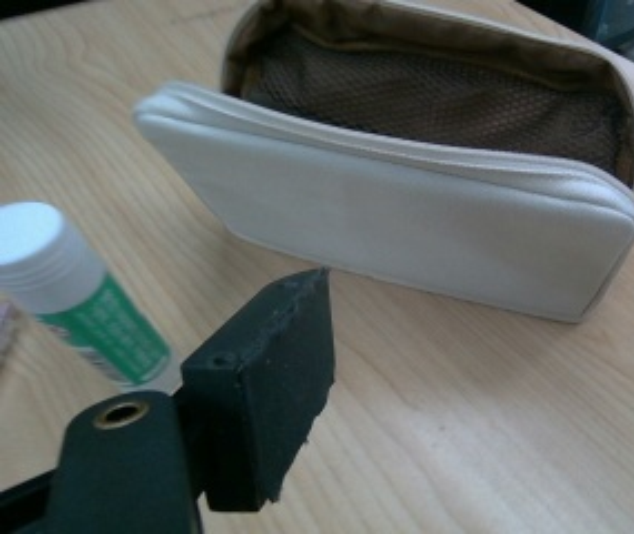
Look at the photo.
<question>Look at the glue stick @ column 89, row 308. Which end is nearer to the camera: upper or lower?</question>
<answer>The upper end.</answer>
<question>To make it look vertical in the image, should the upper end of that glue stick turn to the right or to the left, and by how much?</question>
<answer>Turn it 39° to the right.</answer>
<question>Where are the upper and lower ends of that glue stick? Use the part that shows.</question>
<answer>column 3, row 204 and column 162, row 398</answer>
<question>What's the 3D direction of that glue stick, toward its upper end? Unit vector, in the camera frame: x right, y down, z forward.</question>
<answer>x=-0.13, y=-0.67, z=-0.73</answer>
